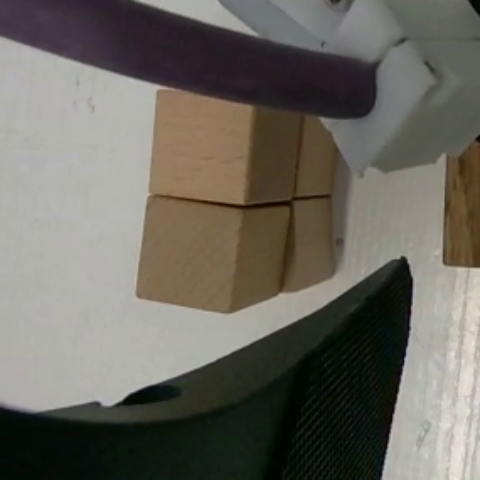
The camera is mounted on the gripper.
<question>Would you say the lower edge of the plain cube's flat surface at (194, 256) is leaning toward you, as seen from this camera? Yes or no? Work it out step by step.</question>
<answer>Normal (right, down, forward): [-0.47, 0.10, -0.88]
Result: no</answer>
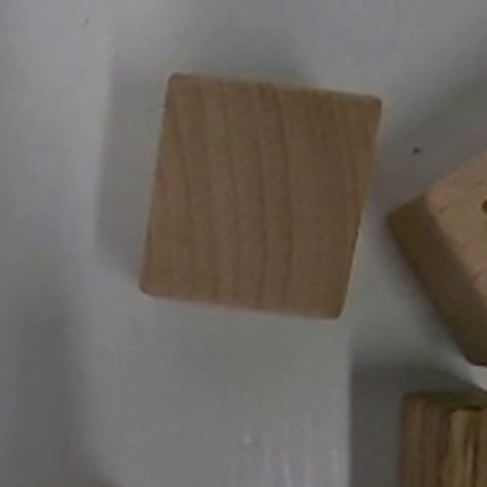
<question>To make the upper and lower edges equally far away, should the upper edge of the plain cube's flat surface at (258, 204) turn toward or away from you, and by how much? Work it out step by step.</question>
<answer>Normal (right, down, forward): [0.04, -0.07, -1.00]
Result: turn it 6 degrees toward me</answer>
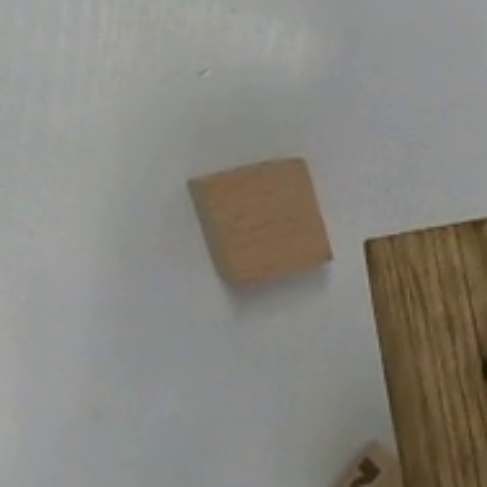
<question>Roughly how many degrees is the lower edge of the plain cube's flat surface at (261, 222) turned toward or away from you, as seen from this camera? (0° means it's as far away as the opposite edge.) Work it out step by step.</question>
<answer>Normal (right, down, forward): [0.14, 0.07, -0.99]
Result: 3 degrees away</answer>
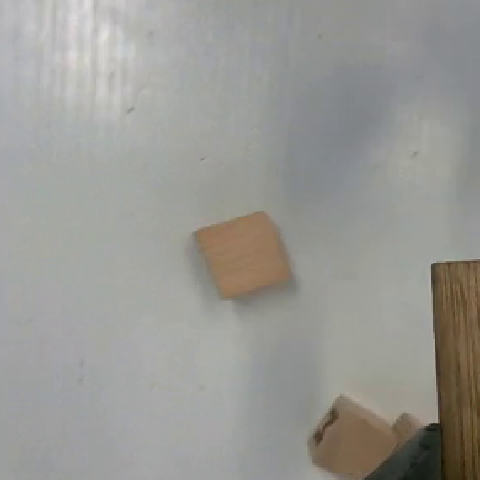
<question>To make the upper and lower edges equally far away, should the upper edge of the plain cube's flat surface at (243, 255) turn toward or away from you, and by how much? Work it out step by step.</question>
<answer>Normal (right, down, forward): [-0.02, 0.04, -1.00]
Result: turn it 3 degrees away from me</answer>
